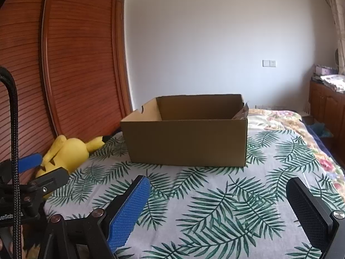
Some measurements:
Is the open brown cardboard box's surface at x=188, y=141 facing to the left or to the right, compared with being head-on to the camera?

Left.

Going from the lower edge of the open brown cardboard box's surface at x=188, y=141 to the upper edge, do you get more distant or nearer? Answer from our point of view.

Nearer.

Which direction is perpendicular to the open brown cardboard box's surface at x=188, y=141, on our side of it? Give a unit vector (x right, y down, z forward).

(-0.30, 0.45, -0.84)

